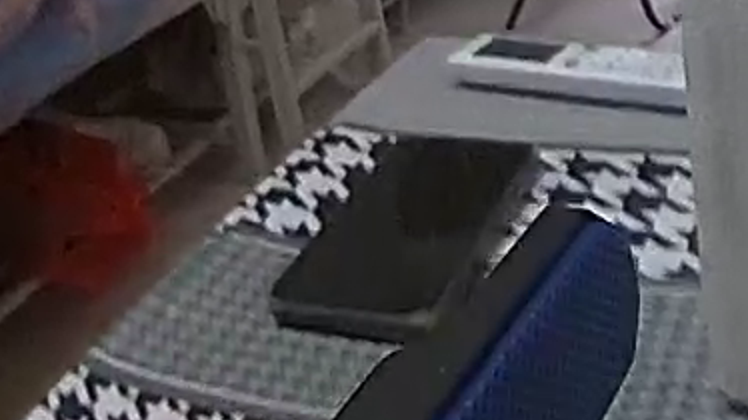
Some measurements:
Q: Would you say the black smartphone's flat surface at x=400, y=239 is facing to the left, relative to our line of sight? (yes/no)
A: Yes.
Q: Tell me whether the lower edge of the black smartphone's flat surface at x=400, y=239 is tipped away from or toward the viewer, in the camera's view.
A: Toward.
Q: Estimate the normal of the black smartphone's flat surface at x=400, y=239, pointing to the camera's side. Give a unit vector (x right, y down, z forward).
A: x=-0.14, y=-0.89, z=-0.44
